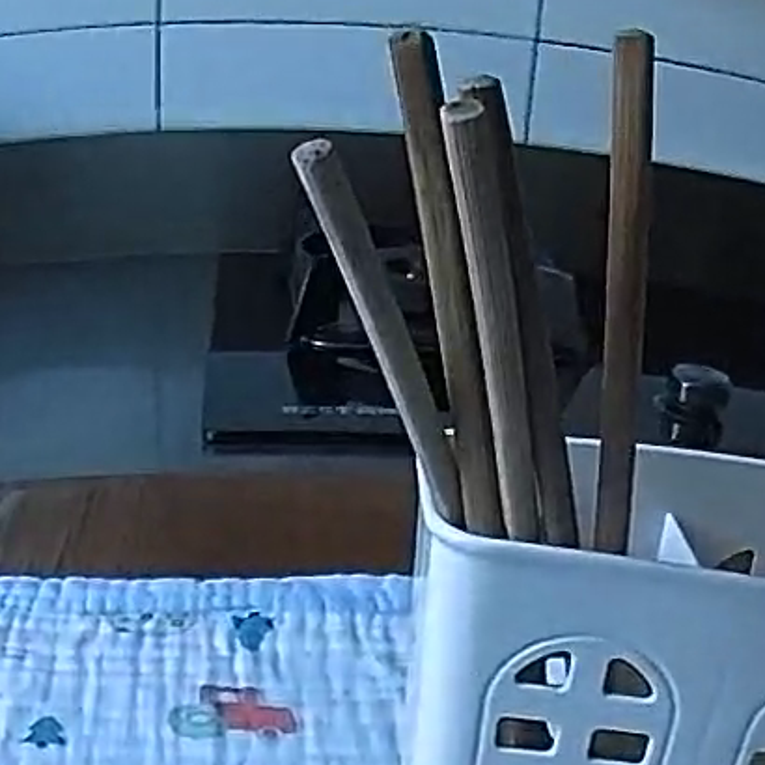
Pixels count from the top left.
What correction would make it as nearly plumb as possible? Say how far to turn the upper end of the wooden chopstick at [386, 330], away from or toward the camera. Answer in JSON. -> {"turn": "away", "degrees": 21}
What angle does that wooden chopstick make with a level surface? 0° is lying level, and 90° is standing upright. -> 62°.
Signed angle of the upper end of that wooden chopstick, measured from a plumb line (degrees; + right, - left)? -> -20
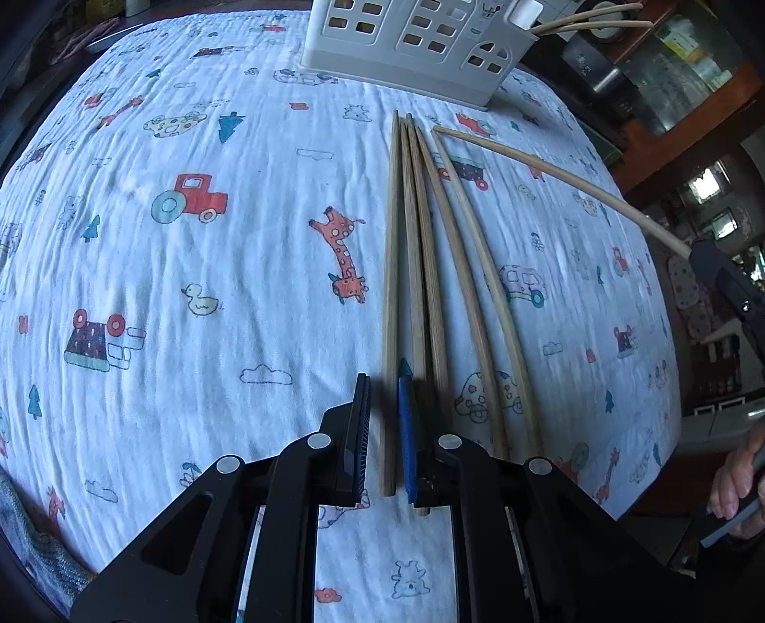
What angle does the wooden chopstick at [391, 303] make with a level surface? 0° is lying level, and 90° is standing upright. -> 1°.
